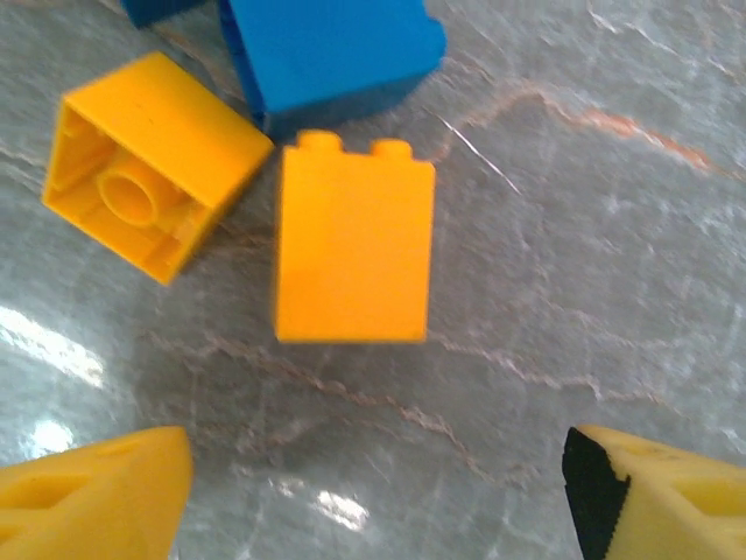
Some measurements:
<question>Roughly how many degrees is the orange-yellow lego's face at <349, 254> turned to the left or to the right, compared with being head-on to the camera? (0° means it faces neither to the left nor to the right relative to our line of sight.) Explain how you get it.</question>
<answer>Normal (right, down, forward): x=0.28, y=0.05, z=-0.96
Result: 13° to the right</answer>
